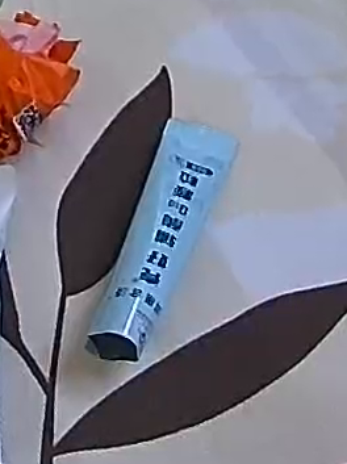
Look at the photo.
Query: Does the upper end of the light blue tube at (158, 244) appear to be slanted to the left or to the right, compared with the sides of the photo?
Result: right
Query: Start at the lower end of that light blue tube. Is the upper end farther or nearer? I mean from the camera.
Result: farther
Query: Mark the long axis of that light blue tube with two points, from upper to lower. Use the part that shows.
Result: (204, 125) and (108, 360)
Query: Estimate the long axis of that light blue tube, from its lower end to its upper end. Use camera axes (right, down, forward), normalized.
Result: x=0.25, y=-0.73, z=0.63
